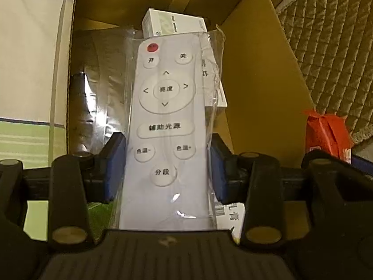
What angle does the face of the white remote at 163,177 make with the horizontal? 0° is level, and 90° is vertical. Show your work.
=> Normal (right, down, forward): [-0.07, -0.42, -0.91]
Up: [0.46, -0.37, -0.81]
Result: 31°.
